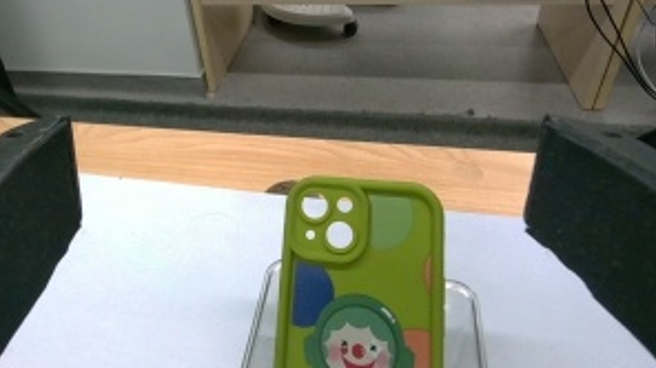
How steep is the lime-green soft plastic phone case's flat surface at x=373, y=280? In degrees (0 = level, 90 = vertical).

44°

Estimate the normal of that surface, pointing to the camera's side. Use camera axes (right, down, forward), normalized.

x=-0.08, y=-0.07, z=-0.99

